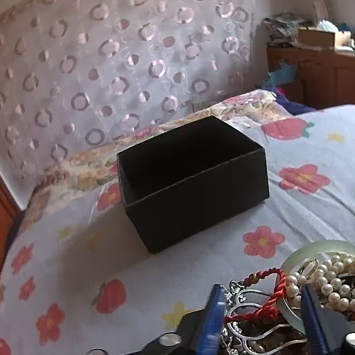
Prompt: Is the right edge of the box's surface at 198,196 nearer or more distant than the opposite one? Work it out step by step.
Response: Normal (right, down, forward): (0.27, 0.44, -0.86)
Result: More distant

